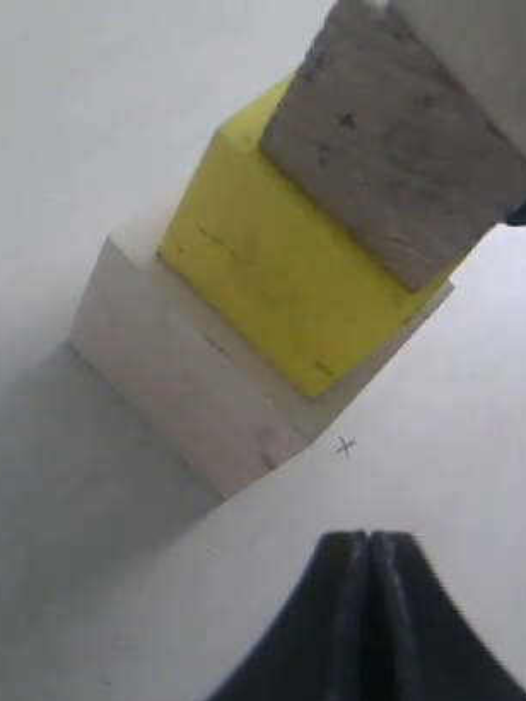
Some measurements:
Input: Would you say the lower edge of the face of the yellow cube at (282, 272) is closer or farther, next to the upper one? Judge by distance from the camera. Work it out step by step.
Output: Normal (right, down, forward): (-0.59, 0.63, -0.50)
Result: farther
